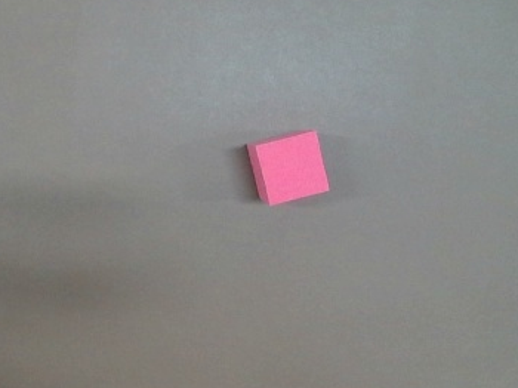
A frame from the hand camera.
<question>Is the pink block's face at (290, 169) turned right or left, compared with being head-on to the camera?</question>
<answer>right</answer>
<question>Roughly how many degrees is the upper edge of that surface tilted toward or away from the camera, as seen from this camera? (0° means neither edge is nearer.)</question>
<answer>1° toward</answer>
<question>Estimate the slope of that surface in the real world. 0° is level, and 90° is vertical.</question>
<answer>5°</answer>
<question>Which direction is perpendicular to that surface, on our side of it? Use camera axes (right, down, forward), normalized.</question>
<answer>x=0.11, y=0.06, z=-0.99</answer>
